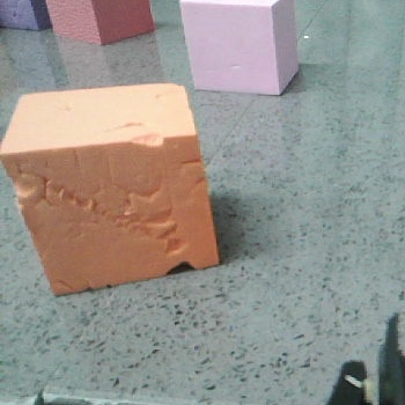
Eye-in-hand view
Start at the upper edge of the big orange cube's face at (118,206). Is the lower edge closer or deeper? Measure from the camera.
Deeper
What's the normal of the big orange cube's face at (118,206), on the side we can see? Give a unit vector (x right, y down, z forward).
x=0.11, y=0.46, z=-0.88
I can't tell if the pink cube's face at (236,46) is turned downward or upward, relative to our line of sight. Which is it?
Down
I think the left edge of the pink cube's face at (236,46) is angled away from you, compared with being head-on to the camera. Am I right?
Yep
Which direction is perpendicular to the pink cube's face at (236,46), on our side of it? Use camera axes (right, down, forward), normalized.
x=-0.36, y=0.51, z=-0.78
